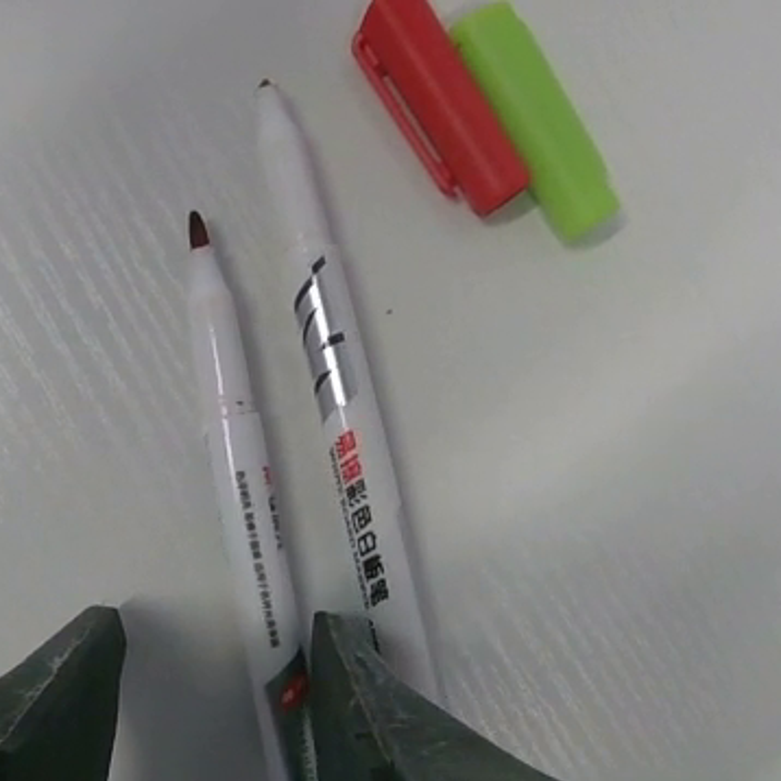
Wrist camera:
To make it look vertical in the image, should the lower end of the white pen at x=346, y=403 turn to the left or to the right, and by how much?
turn it 13° left
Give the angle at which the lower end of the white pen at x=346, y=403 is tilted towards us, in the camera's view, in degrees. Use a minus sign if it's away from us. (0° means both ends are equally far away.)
6
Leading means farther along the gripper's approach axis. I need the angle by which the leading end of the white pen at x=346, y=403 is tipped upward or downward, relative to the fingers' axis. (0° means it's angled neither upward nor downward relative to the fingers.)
42° up
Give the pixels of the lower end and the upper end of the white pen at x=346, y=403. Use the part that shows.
x=415, y=704 and x=270, y=80
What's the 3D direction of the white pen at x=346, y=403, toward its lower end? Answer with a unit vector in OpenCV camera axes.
(0.23, 0.97, -0.10)
